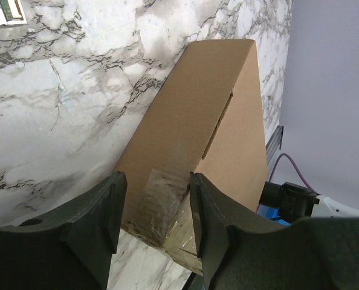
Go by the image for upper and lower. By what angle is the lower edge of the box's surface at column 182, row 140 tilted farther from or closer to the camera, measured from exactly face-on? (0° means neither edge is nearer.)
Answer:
32 degrees closer to the camera
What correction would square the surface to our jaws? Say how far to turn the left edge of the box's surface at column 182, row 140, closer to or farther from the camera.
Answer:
Turn it 20 degrees closer to the camera
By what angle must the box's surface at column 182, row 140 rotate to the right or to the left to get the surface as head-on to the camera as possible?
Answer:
Turn it 19 degrees to the right
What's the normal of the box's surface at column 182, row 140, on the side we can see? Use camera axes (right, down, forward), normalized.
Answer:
[-0.30, -0.49, -0.82]
